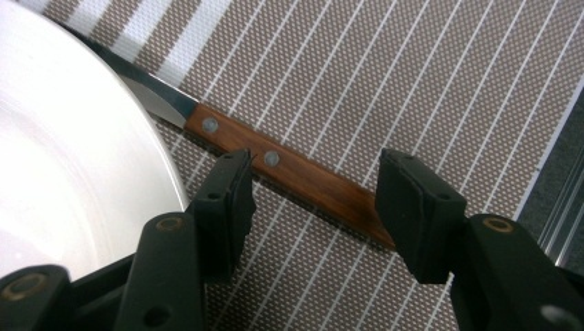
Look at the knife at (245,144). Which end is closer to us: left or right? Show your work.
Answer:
Ends: left (54,33); right (401,234)
Axis, right to left (right, down, forward): (-0.86, -0.50, 0.07)
Result: the right end
